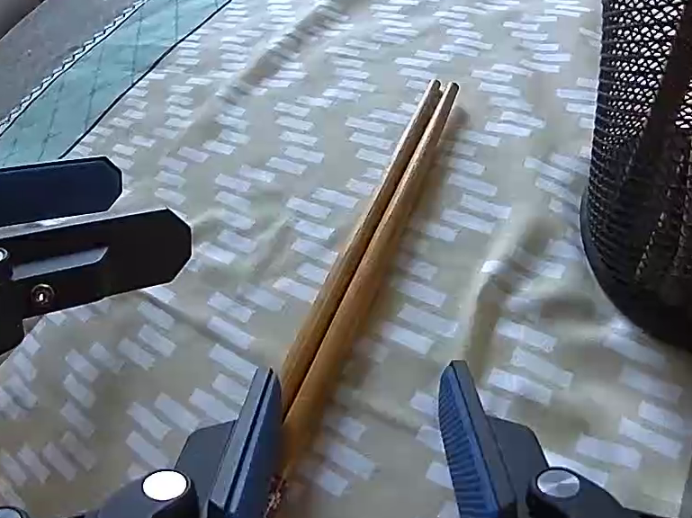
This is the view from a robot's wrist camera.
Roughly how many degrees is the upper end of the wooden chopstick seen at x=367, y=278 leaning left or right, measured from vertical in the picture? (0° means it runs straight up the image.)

right by 25°

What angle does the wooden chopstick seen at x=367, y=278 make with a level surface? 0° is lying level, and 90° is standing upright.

0°

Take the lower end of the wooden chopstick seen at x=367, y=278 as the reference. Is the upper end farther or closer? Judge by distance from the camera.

farther

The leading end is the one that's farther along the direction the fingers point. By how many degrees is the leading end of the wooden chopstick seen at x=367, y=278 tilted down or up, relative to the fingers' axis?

up by 42°

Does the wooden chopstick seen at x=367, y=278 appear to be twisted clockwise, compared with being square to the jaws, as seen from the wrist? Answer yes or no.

yes

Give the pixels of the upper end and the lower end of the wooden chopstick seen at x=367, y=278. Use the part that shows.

x=455, y=83 and x=277, y=472

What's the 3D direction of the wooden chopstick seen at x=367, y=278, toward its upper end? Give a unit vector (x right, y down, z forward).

x=0.39, y=-0.78, z=0.49

